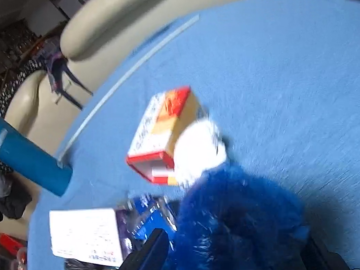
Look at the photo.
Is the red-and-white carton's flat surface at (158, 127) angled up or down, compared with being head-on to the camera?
up

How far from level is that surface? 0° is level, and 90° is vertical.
2°

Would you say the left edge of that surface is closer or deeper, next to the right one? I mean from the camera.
deeper

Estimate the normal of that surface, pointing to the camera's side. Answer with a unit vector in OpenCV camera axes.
(-0.54, -0.57, -0.62)

